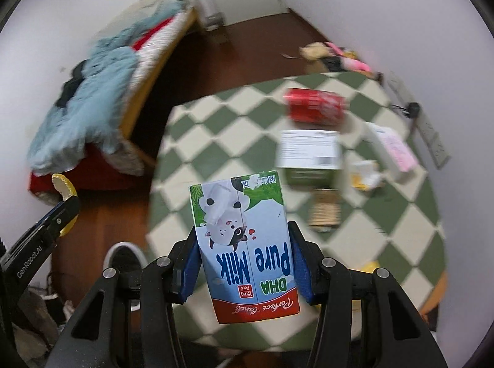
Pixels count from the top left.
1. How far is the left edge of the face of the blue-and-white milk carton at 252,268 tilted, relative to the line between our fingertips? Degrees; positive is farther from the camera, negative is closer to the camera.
4
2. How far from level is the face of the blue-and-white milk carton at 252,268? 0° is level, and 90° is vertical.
19°
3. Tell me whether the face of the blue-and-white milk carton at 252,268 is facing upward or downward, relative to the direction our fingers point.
up
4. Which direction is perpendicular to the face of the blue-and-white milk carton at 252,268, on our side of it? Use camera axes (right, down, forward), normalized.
x=-0.06, y=-0.16, z=-0.99
